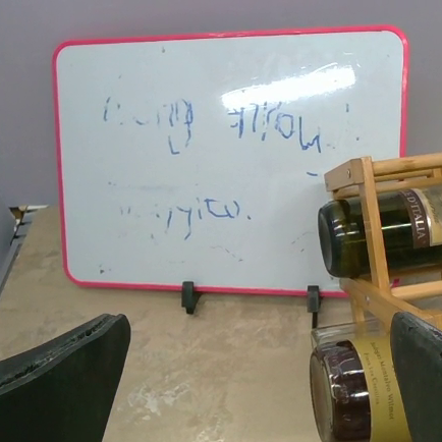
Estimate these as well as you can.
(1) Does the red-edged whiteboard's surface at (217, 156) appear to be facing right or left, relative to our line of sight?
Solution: left
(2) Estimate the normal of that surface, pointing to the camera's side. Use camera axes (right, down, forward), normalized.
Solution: (-0.28, 0.08, -0.96)
